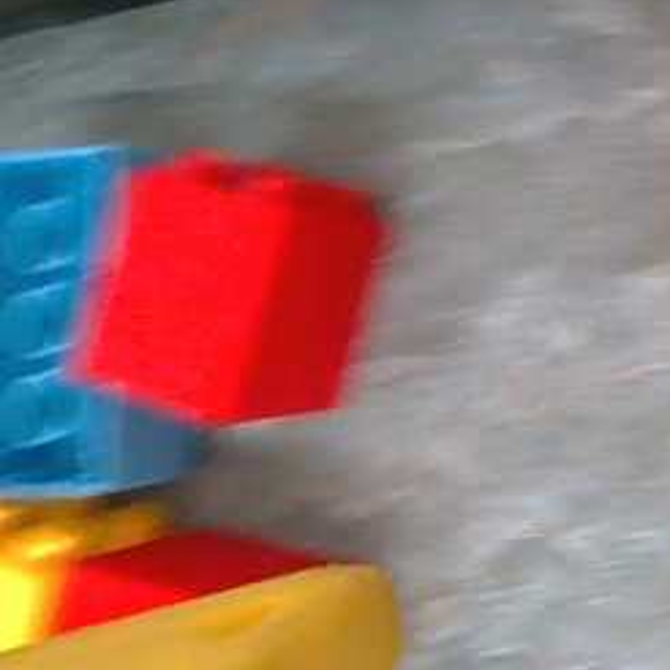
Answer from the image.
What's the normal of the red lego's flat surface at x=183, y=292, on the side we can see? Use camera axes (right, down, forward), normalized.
(-0.60, 0.01, -0.80)
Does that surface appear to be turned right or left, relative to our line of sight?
left
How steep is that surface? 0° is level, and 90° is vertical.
1°
